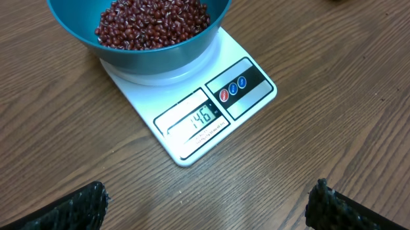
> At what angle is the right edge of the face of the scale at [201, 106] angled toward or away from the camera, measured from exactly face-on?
away by 5 degrees
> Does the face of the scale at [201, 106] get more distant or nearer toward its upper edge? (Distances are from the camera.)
more distant
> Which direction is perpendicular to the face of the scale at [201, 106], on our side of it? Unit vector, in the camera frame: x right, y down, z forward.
(0.09, -0.30, -0.95)
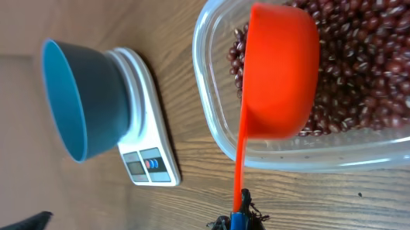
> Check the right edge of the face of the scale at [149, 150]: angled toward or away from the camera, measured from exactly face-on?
toward
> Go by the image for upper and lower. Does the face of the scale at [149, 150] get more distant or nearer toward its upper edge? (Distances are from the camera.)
nearer
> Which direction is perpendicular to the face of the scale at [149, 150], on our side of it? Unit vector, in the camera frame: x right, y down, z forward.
(-0.74, 0.23, -0.63)
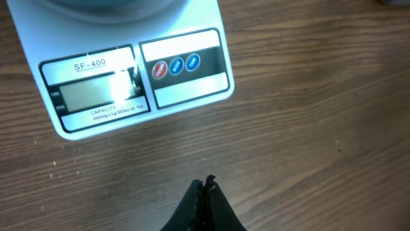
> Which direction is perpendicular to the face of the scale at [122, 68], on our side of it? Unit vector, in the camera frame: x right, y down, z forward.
(0.24, 0.14, -0.96)
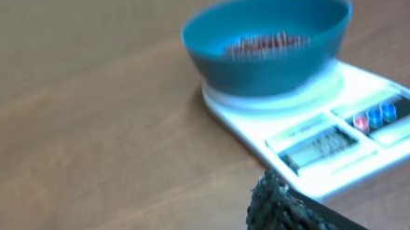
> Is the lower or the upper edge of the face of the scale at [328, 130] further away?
upper
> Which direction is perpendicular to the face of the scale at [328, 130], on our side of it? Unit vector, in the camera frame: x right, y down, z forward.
(-0.11, -0.71, -0.69)
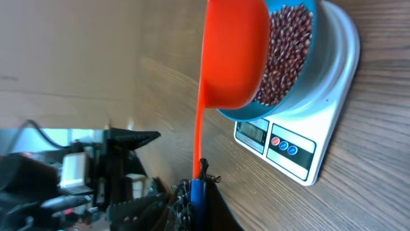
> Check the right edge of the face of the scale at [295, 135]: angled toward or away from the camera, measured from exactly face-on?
toward
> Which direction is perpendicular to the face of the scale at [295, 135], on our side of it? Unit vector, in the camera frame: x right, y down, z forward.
(-0.85, 0.04, -0.53)
